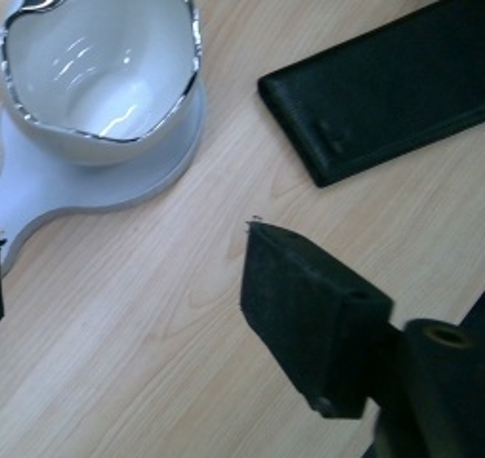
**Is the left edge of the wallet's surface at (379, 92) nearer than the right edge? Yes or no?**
yes

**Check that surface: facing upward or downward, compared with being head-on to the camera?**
up

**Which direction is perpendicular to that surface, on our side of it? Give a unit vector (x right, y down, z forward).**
(0.17, -0.27, -0.95)

